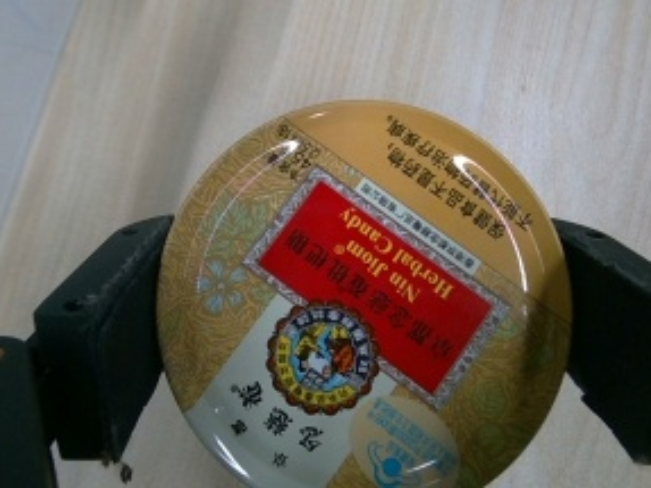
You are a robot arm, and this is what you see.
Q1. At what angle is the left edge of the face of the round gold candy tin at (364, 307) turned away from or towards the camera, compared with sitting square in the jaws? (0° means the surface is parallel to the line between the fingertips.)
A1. away by 1 degree

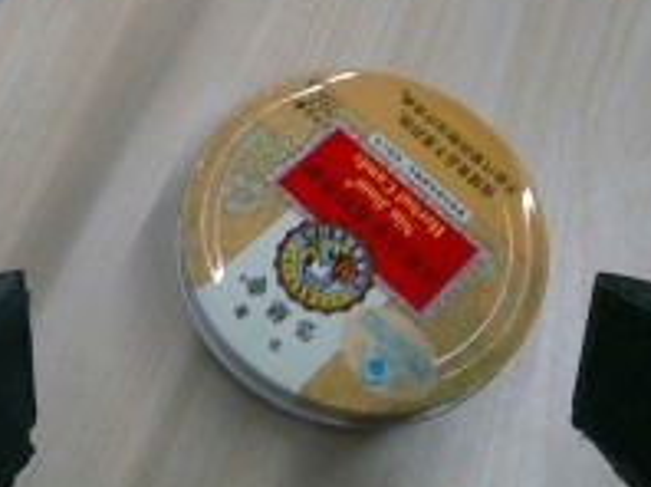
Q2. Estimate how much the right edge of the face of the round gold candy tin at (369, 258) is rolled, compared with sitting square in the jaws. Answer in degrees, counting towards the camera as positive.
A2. -4

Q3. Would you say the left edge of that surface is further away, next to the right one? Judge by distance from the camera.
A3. no

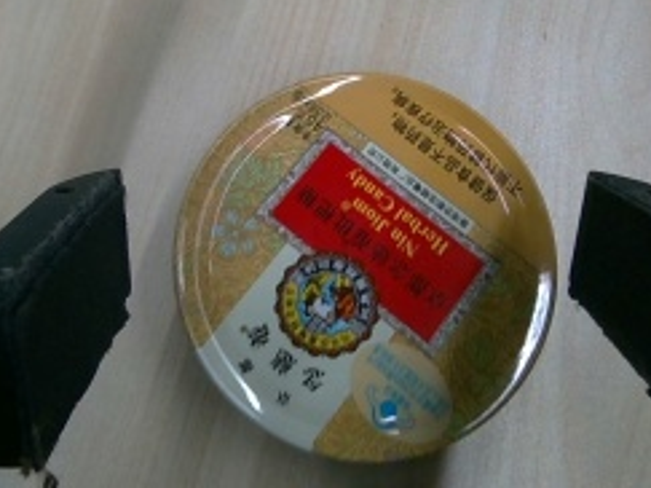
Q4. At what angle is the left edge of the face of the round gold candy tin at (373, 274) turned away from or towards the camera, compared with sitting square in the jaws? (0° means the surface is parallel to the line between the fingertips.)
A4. towards by 2 degrees

